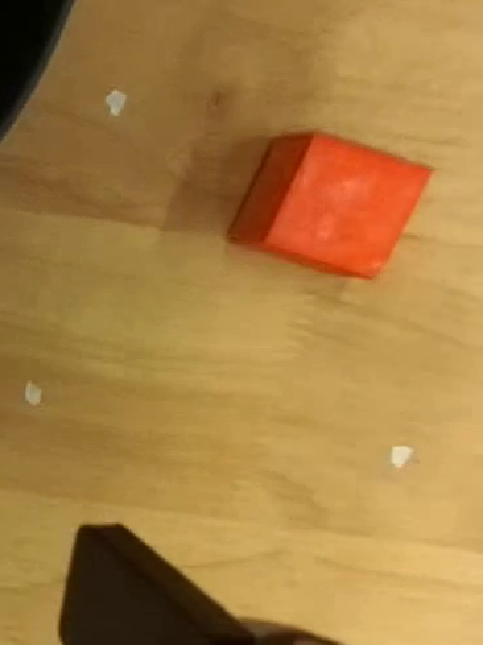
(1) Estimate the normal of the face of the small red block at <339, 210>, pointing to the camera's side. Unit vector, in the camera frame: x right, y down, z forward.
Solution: x=0.49, y=0.14, z=-0.86
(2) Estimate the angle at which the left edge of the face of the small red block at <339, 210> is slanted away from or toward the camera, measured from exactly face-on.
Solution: 33 degrees toward
